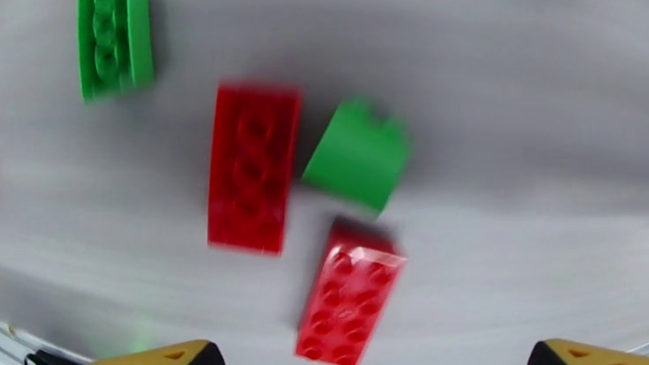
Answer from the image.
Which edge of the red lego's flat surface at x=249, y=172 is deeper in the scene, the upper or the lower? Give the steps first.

Normal (right, down, forward): [0.06, 0.21, -0.98]
Result: the lower edge

